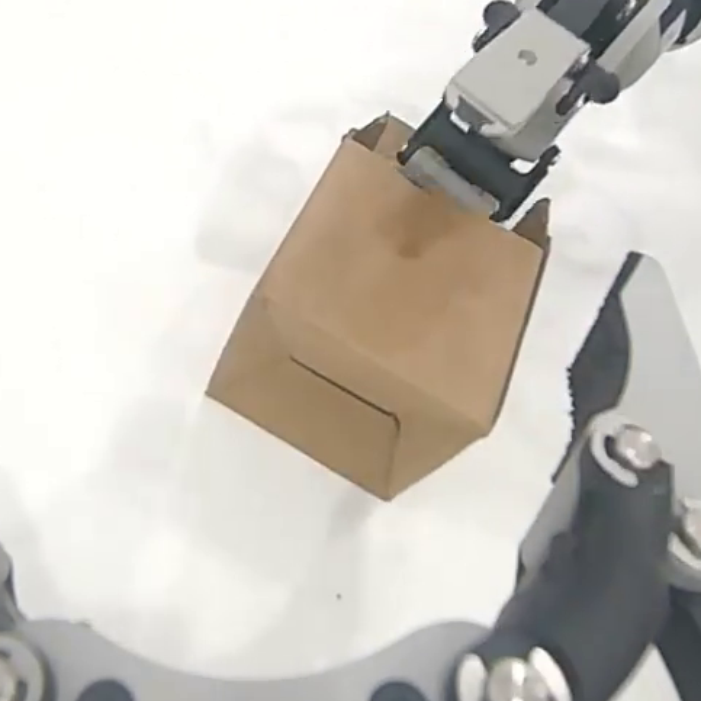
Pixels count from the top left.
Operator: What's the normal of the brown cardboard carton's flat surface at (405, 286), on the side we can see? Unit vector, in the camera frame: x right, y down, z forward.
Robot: (0.33, -0.44, -0.84)
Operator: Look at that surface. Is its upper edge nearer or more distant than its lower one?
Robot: more distant
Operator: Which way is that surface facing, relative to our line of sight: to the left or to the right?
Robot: right
